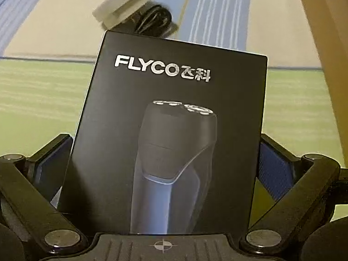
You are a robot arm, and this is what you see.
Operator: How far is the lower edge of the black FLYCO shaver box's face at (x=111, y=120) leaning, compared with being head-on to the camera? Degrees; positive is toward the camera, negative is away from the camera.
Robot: 16
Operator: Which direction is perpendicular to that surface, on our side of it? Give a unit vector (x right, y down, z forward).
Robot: [0.02, -0.25, -0.97]
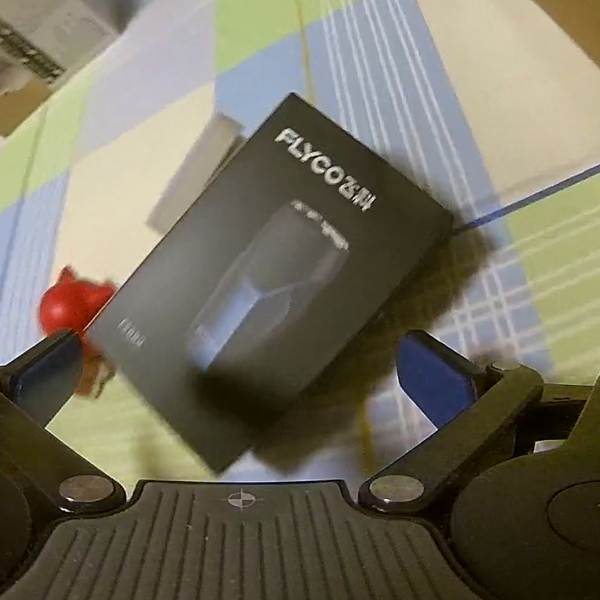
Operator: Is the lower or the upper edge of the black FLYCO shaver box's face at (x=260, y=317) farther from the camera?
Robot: lower
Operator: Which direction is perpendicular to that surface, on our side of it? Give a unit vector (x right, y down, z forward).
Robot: [0.03, 0.21, -0.98]
